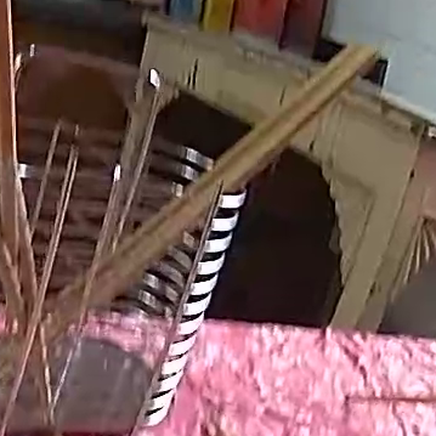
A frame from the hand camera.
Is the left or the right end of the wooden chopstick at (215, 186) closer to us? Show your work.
Ends: right (369, 43); left (51, 327)
Axis, left to right (right, down, forward): x=0.75, y=-0.64, z=0.17
Result: the left end

